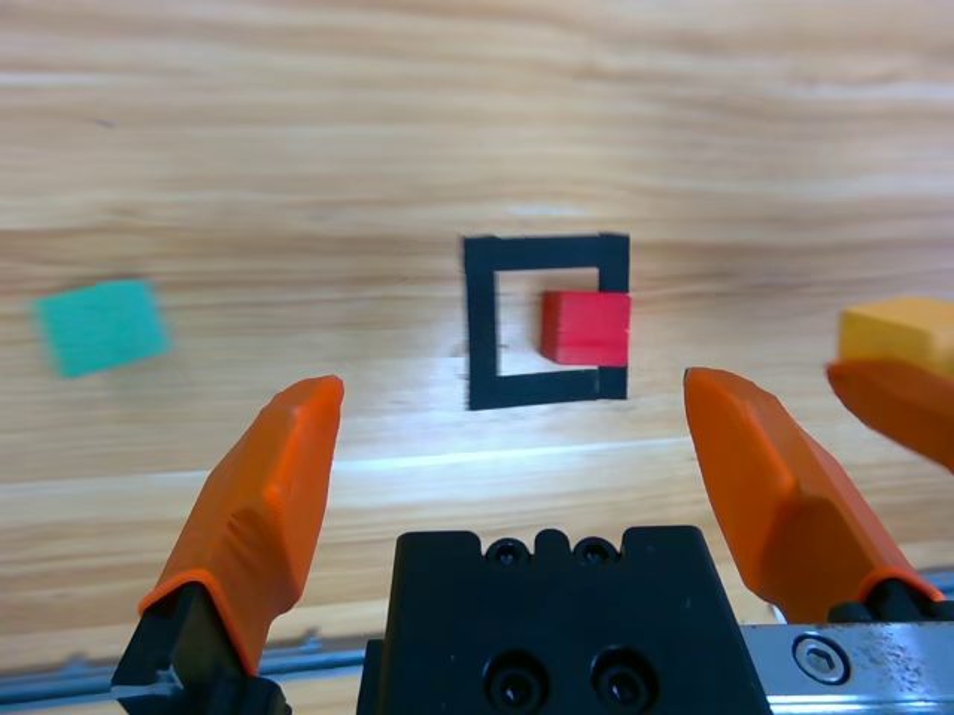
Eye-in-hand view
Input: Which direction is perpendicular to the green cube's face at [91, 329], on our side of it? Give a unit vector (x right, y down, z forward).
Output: [0.15, 0.13, -0.98]
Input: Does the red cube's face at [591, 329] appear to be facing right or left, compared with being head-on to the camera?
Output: right
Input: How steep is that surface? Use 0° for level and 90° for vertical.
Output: 0 deg
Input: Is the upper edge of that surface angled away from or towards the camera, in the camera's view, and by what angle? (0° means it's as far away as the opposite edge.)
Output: towards the camera by 6 deg
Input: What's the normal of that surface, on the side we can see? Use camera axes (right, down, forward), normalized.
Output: [0.14, 0.15, -0.98]
